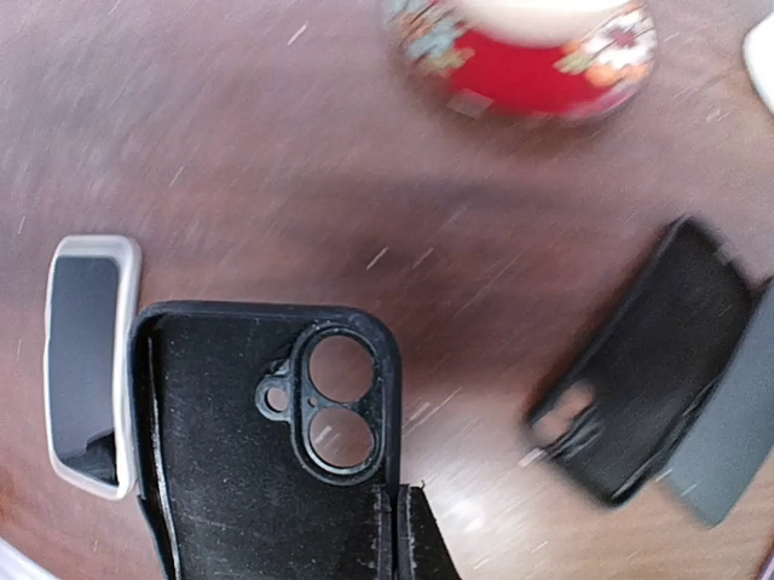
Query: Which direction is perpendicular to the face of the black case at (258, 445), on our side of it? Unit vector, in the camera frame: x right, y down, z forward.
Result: x=-0.09, y=-0.02, z=-1.00
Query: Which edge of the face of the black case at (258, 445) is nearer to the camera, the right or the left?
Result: the right edge
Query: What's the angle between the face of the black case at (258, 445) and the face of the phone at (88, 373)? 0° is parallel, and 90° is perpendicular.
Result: 4°
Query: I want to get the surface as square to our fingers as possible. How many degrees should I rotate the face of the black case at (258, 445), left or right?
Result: turn it right by 4°
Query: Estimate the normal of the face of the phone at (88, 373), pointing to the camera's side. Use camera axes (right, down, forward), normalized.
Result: x=-0.11, y=-0.08, z=-0.99
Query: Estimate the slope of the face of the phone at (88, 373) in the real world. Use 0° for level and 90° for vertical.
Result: 1°
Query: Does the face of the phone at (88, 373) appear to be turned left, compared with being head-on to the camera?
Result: yep
